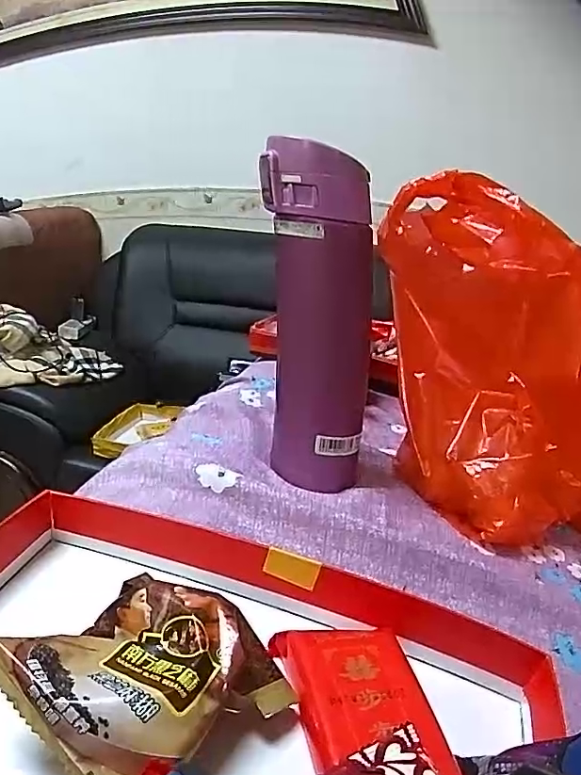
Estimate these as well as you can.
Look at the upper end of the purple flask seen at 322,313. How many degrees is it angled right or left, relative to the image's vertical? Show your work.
Ends: upper 308,137; lower 312,492
Result: Left by 1°.
